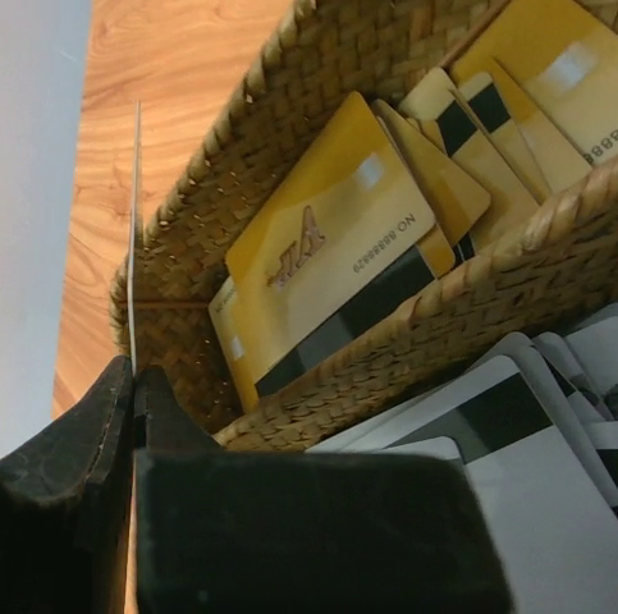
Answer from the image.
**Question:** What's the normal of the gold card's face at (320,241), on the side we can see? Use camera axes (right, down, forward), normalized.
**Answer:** x=-0.74, y=-0.02, z=-0.67

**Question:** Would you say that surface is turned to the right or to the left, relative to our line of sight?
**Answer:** left

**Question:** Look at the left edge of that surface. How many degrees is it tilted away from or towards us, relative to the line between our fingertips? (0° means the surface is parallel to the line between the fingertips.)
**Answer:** 62° away

